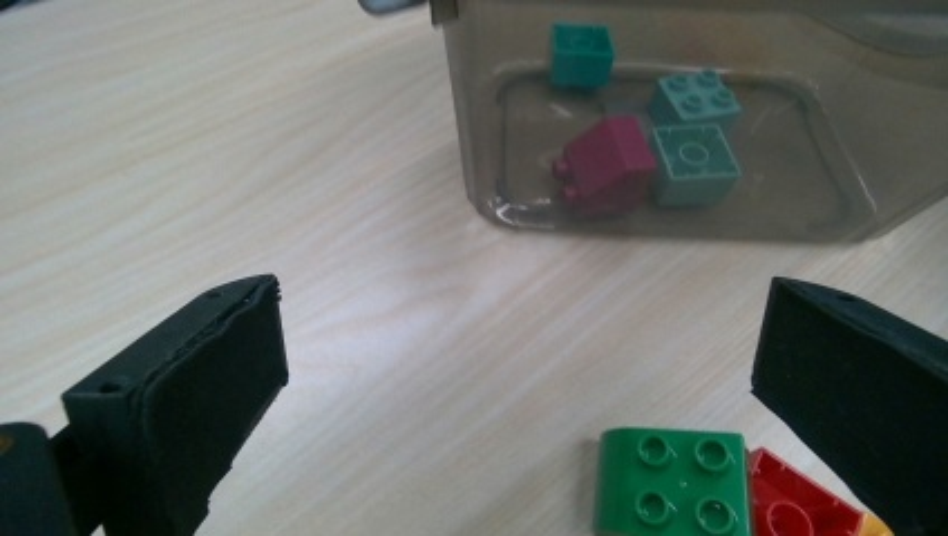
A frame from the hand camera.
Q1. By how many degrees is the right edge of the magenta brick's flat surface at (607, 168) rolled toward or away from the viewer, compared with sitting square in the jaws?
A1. 6° toward the viewer.

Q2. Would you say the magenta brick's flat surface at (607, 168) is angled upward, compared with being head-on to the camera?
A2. No.

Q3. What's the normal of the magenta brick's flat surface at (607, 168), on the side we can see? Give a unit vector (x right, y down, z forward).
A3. [-0.11, 0.90, -0.42]

